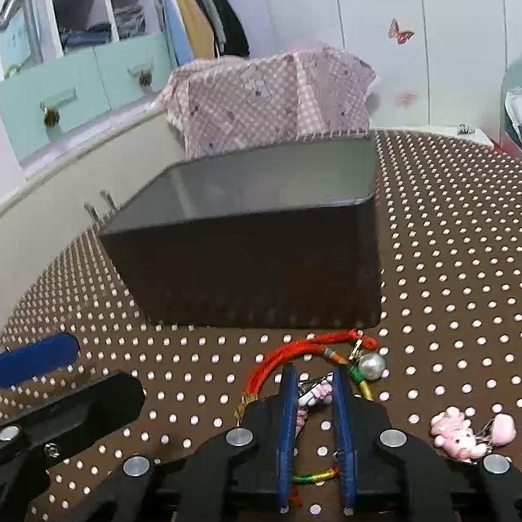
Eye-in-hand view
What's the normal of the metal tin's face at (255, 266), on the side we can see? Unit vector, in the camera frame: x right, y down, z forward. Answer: x=-0.26, y=0.60, z=-0.76
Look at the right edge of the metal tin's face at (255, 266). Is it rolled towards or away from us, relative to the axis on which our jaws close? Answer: Towards us
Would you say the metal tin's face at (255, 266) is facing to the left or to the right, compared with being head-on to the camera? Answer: To the left
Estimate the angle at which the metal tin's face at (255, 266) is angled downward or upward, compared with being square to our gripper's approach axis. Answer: 28° downward
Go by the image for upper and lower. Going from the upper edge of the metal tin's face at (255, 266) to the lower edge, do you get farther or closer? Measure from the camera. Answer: Farther
